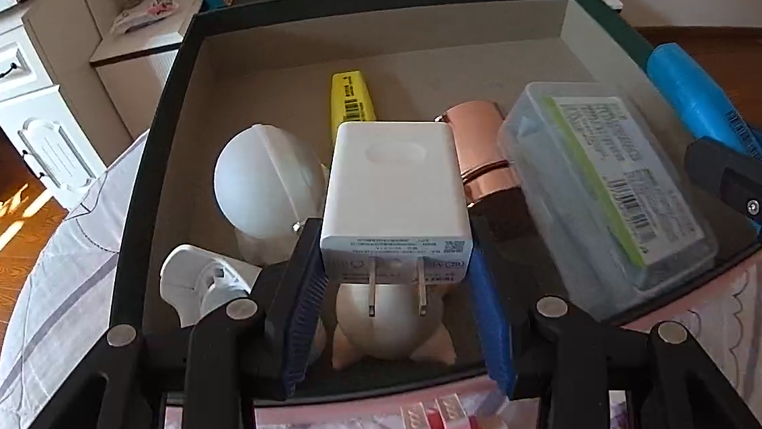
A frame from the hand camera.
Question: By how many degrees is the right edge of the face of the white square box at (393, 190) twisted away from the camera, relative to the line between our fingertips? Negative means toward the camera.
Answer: 0

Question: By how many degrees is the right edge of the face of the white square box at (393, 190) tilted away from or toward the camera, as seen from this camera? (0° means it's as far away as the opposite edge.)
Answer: away by 1 degree

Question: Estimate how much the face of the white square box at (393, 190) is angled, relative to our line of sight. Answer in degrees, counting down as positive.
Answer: -44

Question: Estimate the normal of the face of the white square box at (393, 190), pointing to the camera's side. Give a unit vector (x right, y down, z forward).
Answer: [-0.01, -0.66, -0.76]

